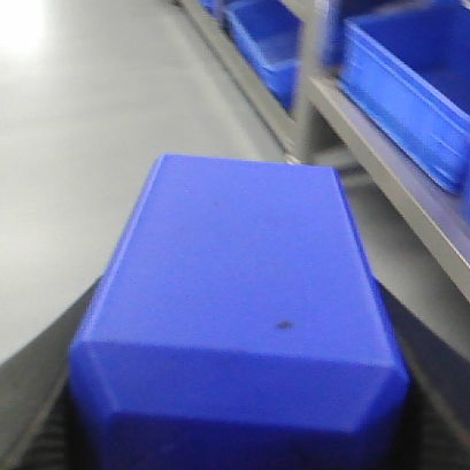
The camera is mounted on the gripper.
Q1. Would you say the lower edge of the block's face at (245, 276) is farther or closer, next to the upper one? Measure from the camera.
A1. Closer.

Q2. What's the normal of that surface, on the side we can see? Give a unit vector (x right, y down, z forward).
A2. [0.05, -0.84, -0.55]

